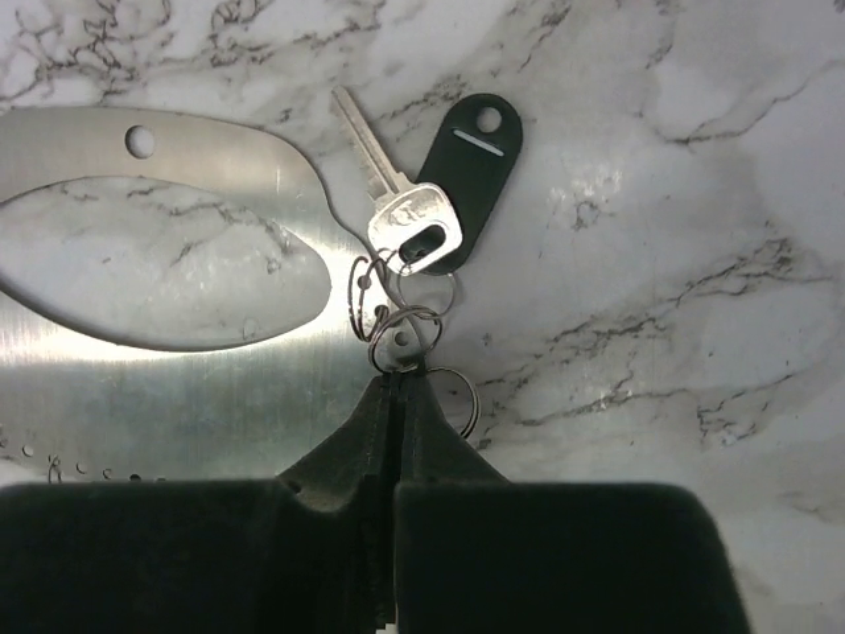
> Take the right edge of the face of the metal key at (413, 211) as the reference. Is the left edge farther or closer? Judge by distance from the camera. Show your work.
Normal (right, down, forward): x=-0.17, y=0.31, z=-0.94
Result: Farther
